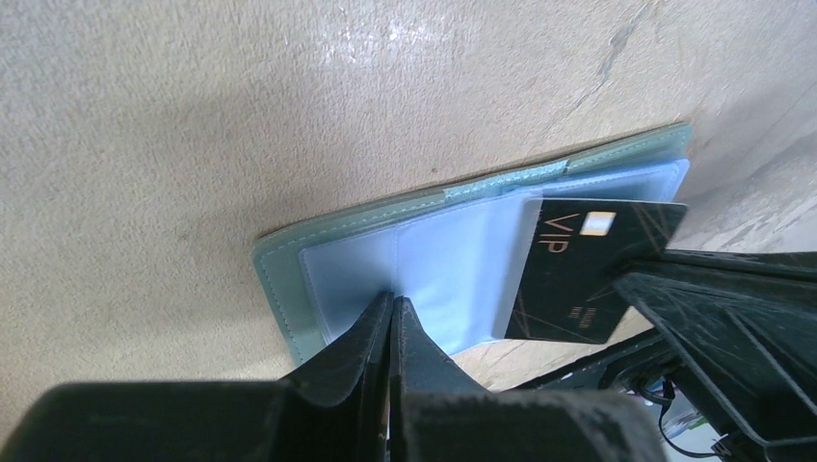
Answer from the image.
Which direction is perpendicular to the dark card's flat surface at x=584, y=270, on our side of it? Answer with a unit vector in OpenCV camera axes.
(-0.06, 0.63, -0.77)
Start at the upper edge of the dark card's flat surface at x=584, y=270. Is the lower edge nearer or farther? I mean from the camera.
Farther.
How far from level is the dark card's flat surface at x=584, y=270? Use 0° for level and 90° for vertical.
25°.
